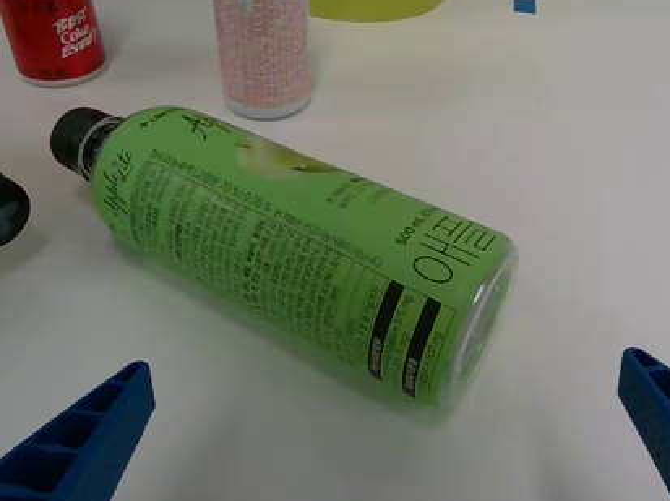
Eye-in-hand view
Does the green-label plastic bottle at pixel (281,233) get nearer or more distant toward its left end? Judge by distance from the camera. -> More distant
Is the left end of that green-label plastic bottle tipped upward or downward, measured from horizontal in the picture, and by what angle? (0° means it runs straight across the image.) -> 26° up
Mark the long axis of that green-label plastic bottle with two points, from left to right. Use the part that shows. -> (57,124) and (489,334)
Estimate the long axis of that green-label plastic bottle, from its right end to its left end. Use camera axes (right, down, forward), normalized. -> x=-0.83, y=-0.40, z=0.40
